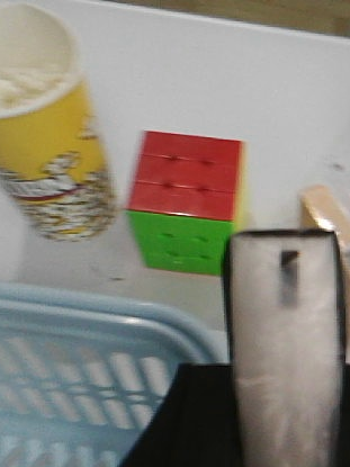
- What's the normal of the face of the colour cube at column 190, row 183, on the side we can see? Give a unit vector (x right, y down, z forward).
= (-0.10, -0.56, -0.83)
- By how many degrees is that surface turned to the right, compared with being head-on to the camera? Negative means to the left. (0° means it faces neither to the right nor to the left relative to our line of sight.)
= -5
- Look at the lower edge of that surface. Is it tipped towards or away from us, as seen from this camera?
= towards
